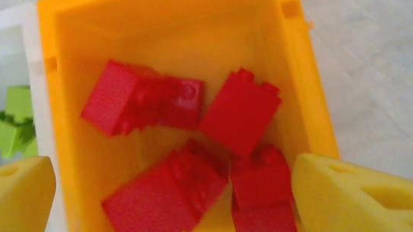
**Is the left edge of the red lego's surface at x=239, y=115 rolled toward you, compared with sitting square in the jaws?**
no

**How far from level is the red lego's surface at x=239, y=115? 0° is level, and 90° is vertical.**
1 degree

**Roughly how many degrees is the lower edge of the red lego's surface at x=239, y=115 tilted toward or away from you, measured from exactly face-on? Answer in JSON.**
{"direction": "away", "degrees": 7}

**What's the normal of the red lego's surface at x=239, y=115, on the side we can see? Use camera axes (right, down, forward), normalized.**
[-0.10, 0.12, -0.99]

